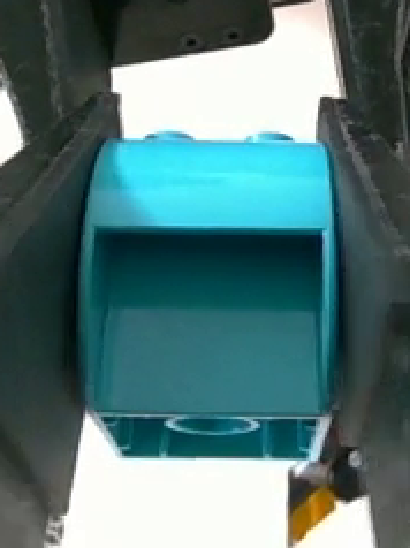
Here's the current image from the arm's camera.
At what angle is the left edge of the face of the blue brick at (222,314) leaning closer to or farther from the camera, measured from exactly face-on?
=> Farther by 4 deg.
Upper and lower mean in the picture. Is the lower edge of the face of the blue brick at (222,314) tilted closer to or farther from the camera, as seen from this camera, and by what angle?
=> Closer by 2 deg.
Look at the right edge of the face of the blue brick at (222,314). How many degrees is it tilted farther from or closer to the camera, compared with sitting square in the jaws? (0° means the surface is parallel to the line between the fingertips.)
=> Closer by 2 deg.
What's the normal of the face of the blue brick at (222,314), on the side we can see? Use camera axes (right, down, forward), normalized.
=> (-0.09, -0.08, -0.99)
